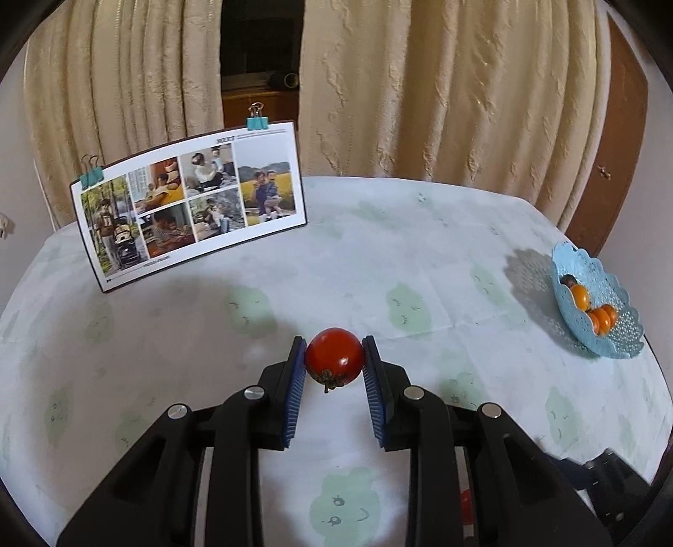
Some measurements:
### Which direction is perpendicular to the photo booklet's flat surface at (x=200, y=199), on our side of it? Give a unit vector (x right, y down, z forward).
[0.52, 0.34, -0.78]

